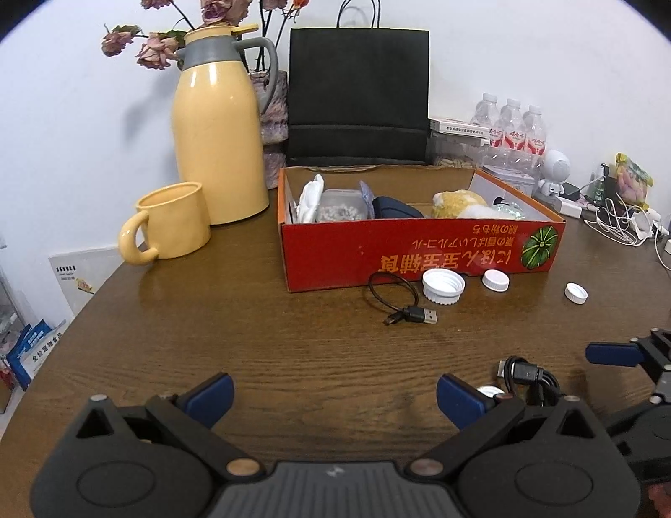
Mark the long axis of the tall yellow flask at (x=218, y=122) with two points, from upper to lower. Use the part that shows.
(x=208, y=25) and (x=235, y=221)
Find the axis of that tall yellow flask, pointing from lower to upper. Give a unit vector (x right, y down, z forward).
(-0.10, -0.92, -0.38)
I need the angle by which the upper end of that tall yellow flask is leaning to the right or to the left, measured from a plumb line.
left by 2°
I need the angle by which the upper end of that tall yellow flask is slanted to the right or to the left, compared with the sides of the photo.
left by 8°
